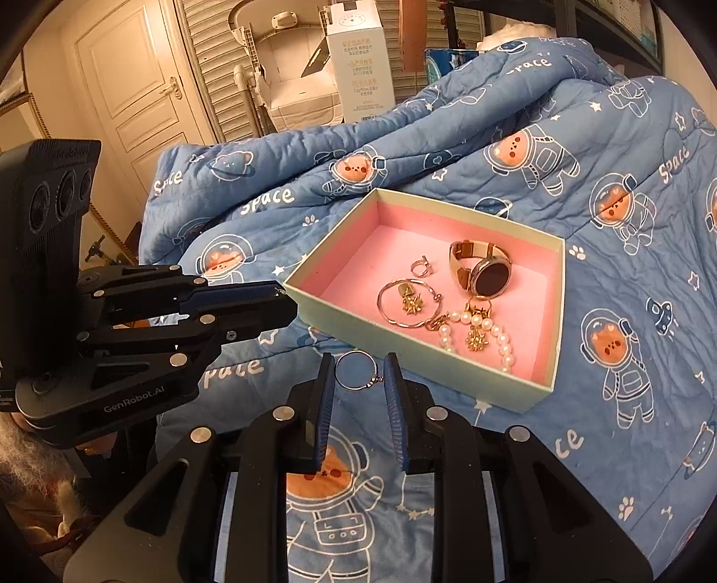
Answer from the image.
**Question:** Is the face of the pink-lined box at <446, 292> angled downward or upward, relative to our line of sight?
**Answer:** upward

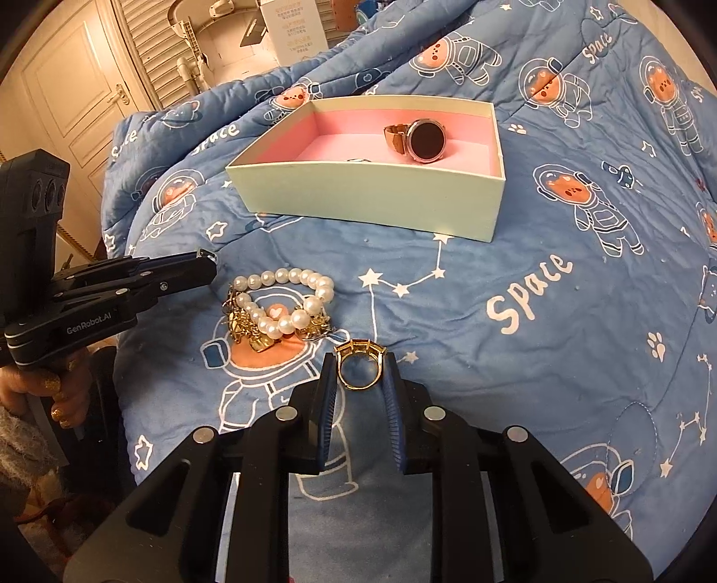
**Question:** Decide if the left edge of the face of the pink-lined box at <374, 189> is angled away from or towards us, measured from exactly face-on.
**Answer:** away from us

